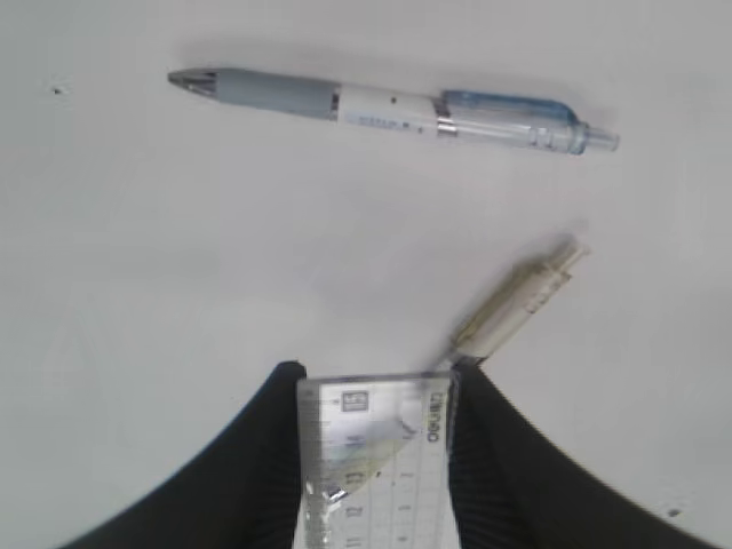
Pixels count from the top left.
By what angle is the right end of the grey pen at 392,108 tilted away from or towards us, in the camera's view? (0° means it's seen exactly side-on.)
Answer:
3° away
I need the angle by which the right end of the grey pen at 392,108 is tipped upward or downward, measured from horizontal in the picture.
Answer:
7° down
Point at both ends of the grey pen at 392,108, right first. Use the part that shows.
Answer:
619,136 and 168,79
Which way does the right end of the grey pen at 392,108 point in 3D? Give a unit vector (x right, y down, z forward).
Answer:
x=0.99, y=0.12, z=0.03
